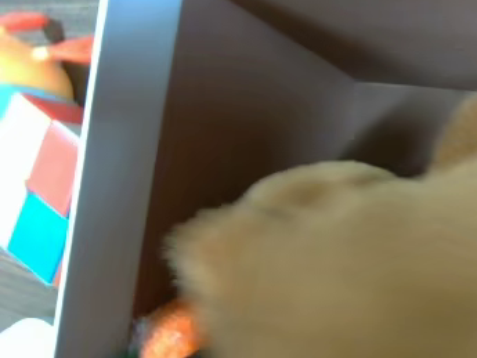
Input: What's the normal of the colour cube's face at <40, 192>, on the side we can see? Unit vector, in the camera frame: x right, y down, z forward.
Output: x=-0.65, y=-0.08, z=-0.75
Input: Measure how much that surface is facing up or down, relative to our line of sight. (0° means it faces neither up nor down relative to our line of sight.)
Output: 5° up.
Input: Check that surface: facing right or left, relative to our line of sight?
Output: Left.
